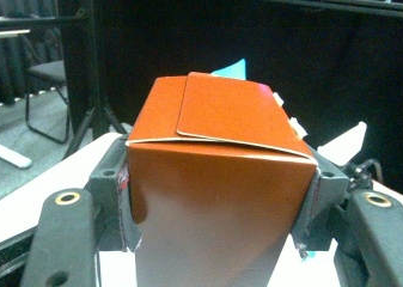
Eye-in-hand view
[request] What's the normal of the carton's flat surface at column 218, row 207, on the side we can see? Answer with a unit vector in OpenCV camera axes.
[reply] (0.02, 0.48, -0.88)
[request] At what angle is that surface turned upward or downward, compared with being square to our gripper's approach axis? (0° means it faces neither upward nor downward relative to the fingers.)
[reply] down by 10°
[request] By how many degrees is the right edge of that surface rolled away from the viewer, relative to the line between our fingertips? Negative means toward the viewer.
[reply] -3
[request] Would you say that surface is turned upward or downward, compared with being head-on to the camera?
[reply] down
